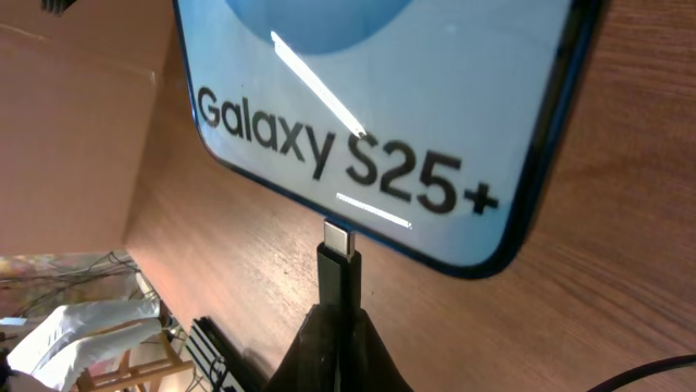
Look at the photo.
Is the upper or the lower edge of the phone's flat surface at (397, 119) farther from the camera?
The lower edge.
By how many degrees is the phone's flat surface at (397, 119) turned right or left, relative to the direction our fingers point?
39° left.
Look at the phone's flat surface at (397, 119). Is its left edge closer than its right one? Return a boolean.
False
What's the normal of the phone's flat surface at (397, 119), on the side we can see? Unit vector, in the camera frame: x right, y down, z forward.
x=-0.64, y=0.31, z=-0.71
